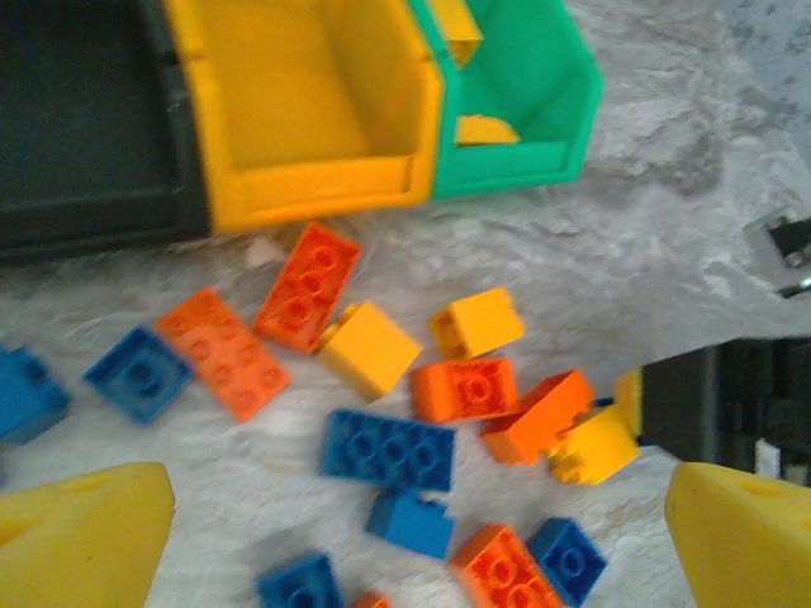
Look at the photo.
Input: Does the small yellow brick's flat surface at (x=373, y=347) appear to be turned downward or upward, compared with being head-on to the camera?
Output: Up
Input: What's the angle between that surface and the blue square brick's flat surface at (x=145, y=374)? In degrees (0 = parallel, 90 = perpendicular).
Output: 5°
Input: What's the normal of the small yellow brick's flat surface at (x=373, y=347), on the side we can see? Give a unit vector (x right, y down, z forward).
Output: [0.34, -0.30, -0.89]
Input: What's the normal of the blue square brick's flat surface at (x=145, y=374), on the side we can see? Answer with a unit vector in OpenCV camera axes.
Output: [0.41, -0.27, -0.87]
